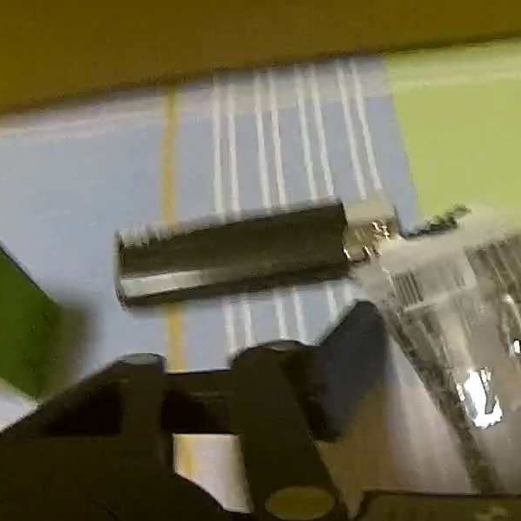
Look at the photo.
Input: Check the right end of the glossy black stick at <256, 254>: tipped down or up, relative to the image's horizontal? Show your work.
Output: Ends: right <400, 227>; left <114, 279>
Result: up
